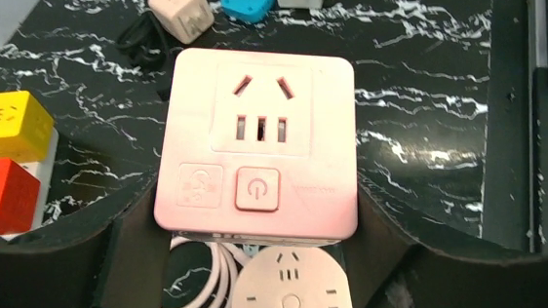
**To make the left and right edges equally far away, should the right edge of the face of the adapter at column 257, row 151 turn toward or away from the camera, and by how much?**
turn it toward the camera by 1 degree

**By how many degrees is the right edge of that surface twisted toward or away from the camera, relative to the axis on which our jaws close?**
away by 2 degrees

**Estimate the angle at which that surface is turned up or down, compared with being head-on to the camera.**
up by 16 degrees

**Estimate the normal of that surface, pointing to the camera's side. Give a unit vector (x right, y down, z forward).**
[0.06, -0.27, -0.96]

